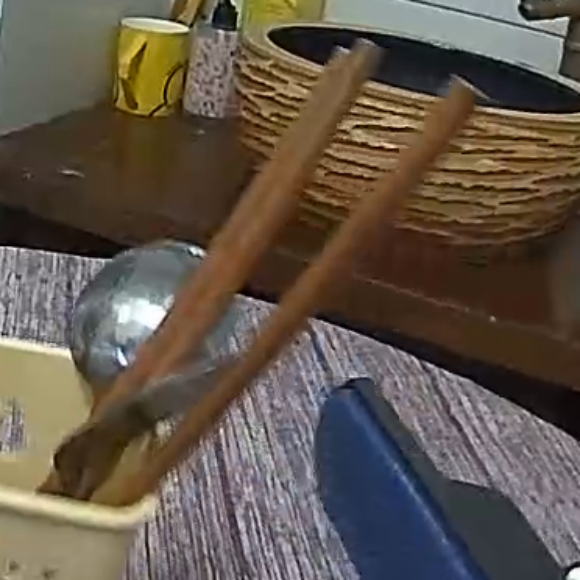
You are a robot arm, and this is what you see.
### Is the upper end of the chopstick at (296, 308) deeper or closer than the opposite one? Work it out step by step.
Ends: upper (469, 86); lower (107, 517)
Axis, lower to upper (right, down, forward): [0.61, -0.74, -0.29]
Result: Closer.

